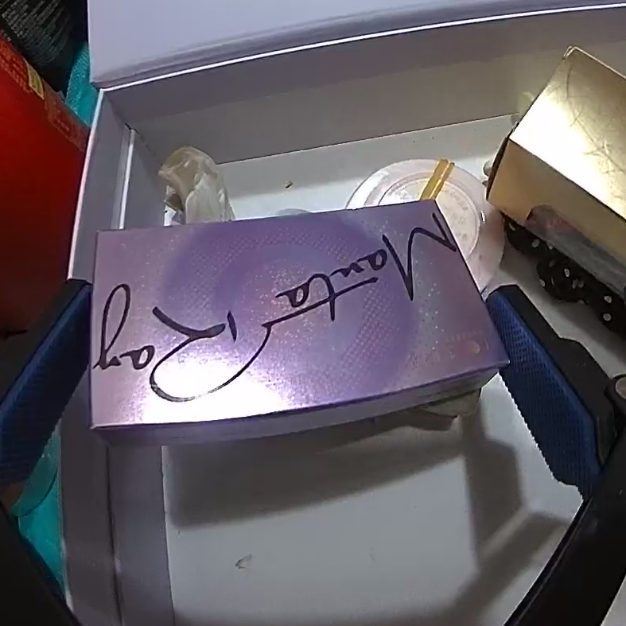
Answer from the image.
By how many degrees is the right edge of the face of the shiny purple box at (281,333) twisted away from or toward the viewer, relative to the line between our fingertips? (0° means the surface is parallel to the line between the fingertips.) Away by 1°
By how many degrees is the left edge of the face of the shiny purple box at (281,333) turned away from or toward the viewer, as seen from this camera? Toward by 1°
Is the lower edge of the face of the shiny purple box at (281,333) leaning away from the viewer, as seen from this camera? No
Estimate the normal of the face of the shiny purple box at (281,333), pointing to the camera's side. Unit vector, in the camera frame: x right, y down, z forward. x=0.07, y=-0.31, z=-0.95
